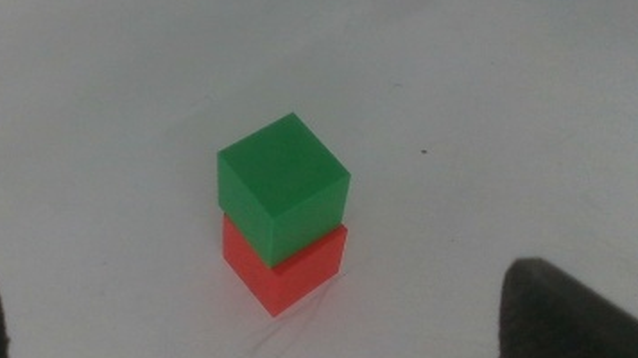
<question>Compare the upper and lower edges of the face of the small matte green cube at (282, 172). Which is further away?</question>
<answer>Upper</answer>
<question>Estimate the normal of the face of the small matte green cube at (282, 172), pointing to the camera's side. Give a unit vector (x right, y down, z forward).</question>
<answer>[0.06, -0.52, -0.85]</answer>
